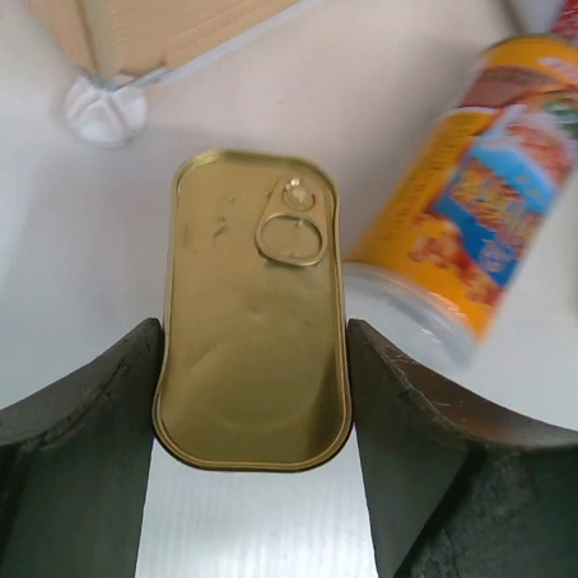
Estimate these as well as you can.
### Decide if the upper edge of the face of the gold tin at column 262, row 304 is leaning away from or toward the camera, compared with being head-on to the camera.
Away.

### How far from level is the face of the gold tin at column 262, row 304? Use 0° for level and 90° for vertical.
10°.

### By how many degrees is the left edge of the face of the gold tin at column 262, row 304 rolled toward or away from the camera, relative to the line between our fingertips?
6° toward.

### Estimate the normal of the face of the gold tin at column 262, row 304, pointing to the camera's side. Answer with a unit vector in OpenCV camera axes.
(0.15, -0.29, -0.94)

